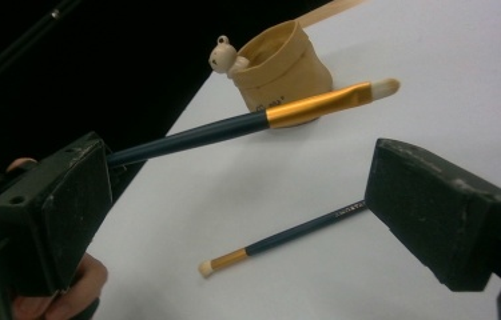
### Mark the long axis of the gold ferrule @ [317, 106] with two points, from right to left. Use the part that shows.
[372, 91] and [267, 120]

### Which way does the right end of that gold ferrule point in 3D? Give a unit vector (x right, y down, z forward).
x=0.96, y=-0.26, z=-0.08

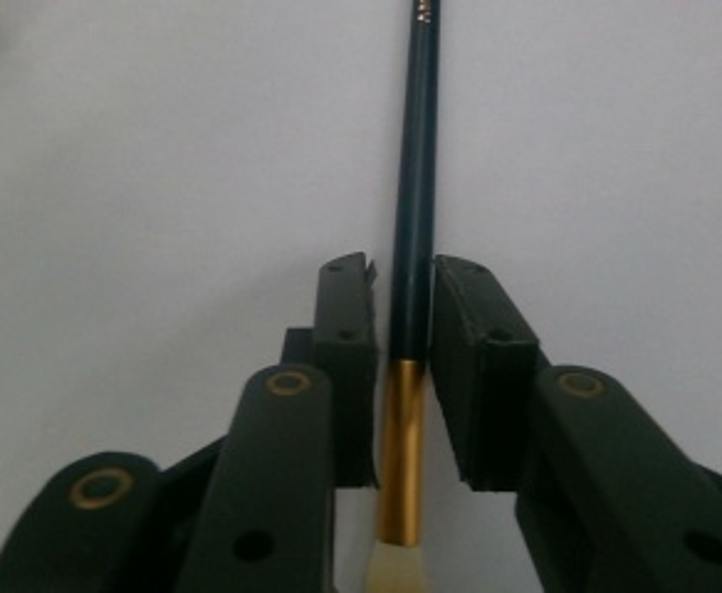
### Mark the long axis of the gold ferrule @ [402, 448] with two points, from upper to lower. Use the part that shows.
[405, 361] and [399, 543]

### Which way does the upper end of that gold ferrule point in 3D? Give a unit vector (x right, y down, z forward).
x=0.05, y=-0.98, z=0.18

